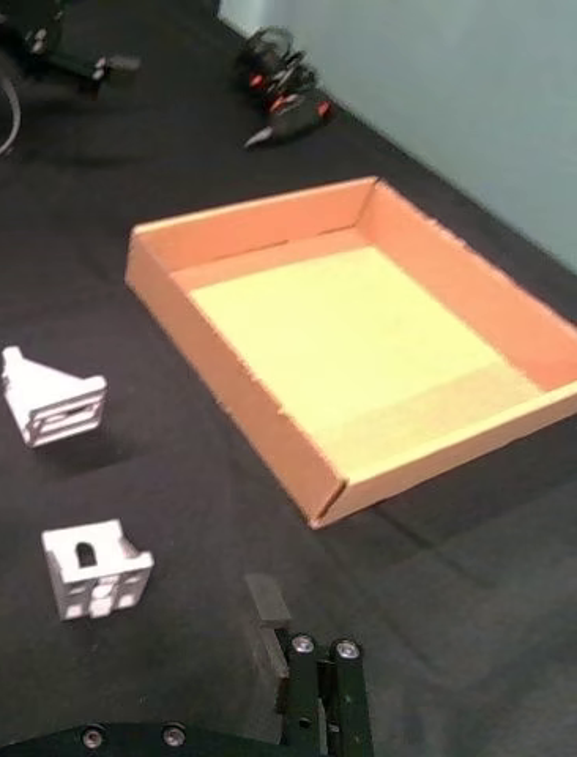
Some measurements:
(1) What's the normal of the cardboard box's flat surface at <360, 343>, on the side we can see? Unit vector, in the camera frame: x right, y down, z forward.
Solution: [0.33, -0.65, -0.69]
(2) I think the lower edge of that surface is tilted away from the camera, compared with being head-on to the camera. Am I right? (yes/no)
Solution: no
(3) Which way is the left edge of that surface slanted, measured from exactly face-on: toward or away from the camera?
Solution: toward
